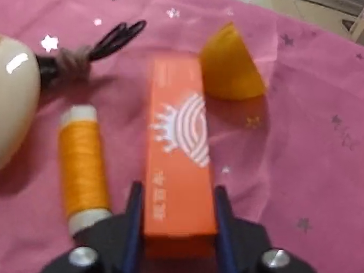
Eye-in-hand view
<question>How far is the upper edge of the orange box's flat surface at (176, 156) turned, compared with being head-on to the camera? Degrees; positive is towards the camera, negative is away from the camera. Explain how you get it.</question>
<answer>Normal (right, down, forward): [0.06, -0.61, -0.79]
Result: -35</answer>
